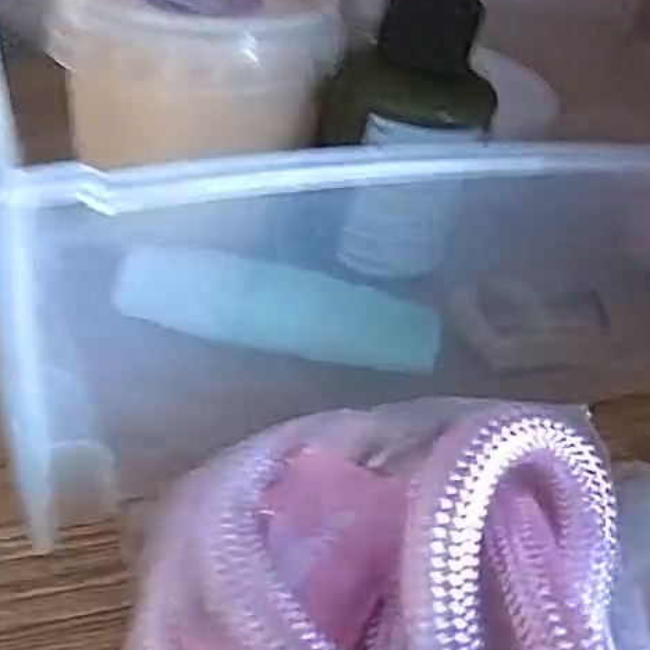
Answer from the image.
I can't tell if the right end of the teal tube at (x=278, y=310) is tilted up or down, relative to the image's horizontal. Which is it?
Down
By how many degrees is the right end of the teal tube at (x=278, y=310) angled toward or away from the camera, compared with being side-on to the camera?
41° away from the camera
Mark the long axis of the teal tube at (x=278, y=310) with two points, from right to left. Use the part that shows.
(x=442, y=346) and (x=113, y=278)
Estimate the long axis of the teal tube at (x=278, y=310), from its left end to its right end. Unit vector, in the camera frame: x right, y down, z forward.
(0.73, 0.15, 0.67)
